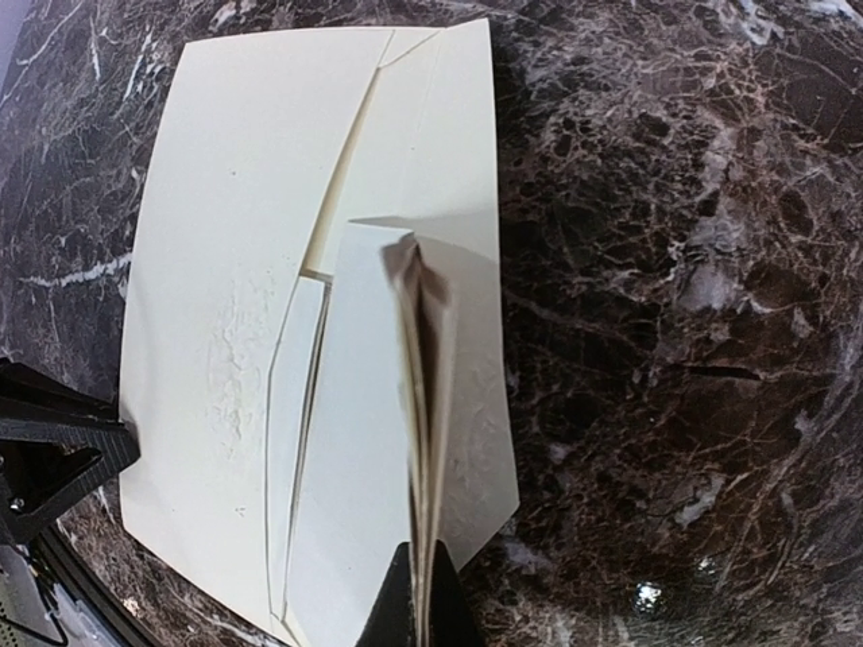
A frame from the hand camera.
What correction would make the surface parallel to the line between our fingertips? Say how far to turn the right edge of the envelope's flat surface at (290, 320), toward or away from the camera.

Turn it away from the camera by 26°

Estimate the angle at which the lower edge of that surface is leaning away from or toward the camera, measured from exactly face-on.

Away from the camera by 1°

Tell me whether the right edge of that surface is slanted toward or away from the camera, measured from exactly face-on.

Toward the camera

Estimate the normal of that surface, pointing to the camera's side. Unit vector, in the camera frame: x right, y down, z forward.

x=-0.42, y=0.02, z=-0.91

